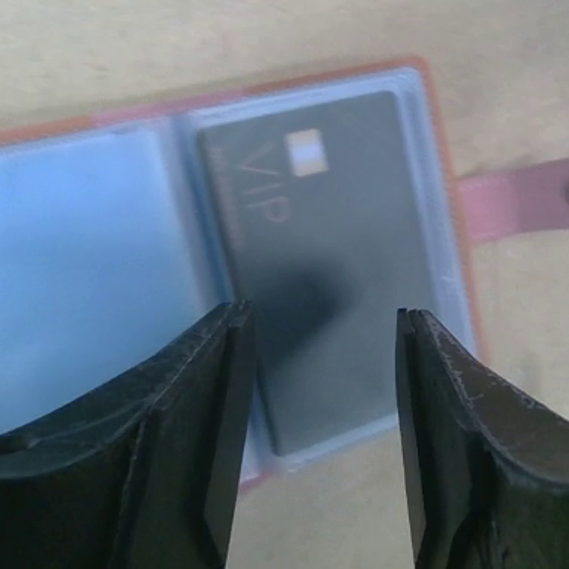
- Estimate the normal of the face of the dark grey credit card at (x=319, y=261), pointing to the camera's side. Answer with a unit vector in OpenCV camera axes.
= (0.30, 0.14, -0.94)
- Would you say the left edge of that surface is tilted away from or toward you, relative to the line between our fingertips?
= toward me
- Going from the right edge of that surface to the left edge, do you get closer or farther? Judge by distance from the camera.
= closer
